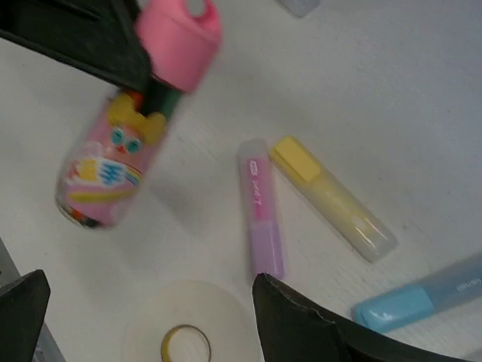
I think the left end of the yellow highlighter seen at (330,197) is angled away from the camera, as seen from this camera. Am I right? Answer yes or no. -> yes
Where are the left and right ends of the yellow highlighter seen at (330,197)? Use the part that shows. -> (276,144) and (387,253)
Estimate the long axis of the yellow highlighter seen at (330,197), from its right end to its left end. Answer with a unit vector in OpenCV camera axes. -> x=-0.64, y=-0.69, z=0.34
